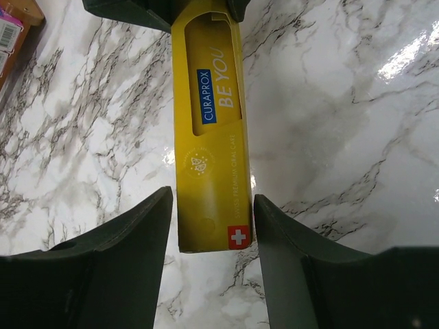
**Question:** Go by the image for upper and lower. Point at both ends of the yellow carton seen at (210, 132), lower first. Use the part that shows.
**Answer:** (214, 251) and (205, 0)

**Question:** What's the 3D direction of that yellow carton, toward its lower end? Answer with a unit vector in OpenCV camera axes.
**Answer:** [0.04, 0.98, -0.21]

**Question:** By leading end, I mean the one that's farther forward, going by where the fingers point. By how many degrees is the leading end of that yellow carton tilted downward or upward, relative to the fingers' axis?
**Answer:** 28 degrees upward

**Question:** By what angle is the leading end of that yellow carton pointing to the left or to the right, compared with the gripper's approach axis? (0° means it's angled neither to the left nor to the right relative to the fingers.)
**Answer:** 2 degrees to the left

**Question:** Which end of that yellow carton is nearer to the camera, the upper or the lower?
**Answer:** the lower end

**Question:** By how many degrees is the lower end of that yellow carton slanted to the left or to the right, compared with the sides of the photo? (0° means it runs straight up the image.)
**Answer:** 2 degrees to the right

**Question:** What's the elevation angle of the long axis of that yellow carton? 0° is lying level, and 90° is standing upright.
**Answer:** 12 degrees

